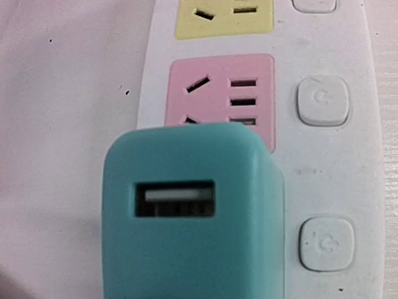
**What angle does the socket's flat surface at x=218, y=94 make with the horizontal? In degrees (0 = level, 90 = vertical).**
1 deg

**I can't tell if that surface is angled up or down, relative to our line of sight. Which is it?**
up

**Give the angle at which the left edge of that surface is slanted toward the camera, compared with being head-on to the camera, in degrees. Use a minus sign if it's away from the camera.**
-17

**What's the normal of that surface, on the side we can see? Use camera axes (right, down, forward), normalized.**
(-0.33, -0.22, -0.92)

